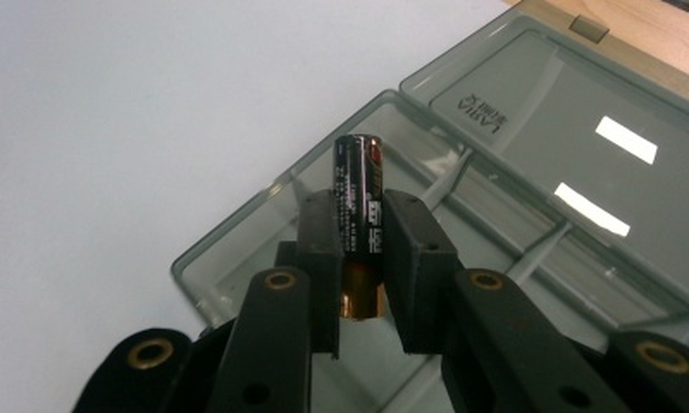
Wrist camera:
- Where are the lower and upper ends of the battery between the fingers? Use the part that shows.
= (364,319) and (357,134)
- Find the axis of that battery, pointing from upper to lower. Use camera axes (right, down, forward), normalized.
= [0.03, 0.97, -0.22]
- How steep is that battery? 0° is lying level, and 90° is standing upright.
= 11°
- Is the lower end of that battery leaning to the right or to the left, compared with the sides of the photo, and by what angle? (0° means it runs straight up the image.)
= 2° to the right
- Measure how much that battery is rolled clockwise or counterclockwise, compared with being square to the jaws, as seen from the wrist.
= 1° counterclockwise
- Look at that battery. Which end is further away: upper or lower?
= the upper end
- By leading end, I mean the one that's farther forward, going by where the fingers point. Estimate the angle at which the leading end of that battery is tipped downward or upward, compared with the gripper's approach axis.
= 59° upward
